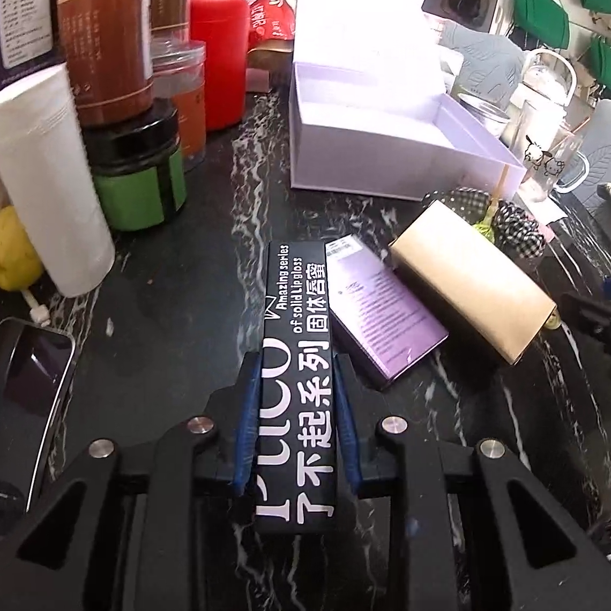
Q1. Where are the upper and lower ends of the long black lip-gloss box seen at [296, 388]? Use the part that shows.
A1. [300, 240] and [292, 534]

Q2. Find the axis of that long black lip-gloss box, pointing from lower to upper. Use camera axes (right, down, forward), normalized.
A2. x=0.01, y=-0.83, z=0.56

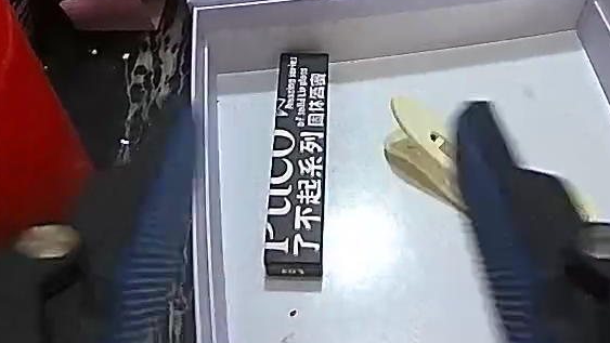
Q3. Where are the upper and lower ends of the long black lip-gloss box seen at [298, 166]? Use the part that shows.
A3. [305, 52] and [292, 278]

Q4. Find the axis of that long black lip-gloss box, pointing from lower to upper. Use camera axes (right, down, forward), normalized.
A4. x=0.05, y=-0.89, z=0.45

